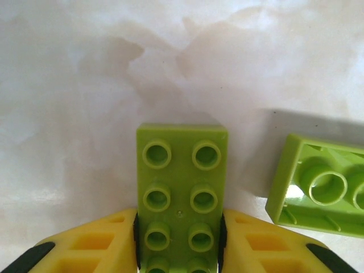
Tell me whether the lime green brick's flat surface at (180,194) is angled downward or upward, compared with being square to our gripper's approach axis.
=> Up.
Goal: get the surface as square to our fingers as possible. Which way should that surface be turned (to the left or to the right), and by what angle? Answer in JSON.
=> {"turn": "left", "degrees": 1}
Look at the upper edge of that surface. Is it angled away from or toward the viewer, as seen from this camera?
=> Toward.
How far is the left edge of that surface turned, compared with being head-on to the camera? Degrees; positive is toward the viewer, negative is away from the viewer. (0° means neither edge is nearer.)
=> 1
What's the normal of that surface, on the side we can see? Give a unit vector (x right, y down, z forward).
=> (0.02, 0.22, -0.98)
